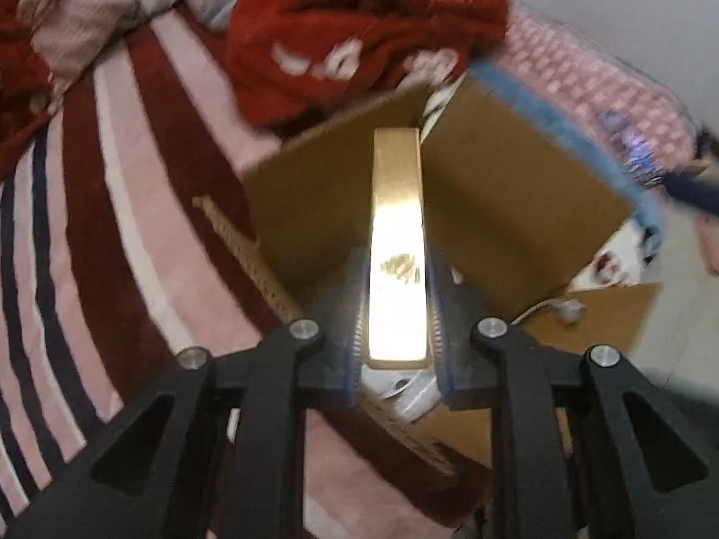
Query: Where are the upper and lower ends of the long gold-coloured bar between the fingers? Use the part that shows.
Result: (395, 128) and (400, 367)
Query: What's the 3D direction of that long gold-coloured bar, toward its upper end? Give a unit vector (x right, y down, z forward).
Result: [0.04, -0.92, 0.38]
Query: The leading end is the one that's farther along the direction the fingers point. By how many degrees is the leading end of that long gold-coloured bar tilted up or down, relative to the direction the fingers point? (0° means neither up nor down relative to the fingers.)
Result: Up by 35°
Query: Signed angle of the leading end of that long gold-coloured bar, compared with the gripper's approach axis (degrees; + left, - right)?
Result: 1
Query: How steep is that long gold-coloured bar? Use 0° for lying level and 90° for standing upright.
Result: 4°
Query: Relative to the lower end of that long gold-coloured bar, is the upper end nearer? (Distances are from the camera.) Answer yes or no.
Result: No
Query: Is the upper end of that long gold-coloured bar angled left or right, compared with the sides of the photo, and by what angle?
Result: Left by 1°
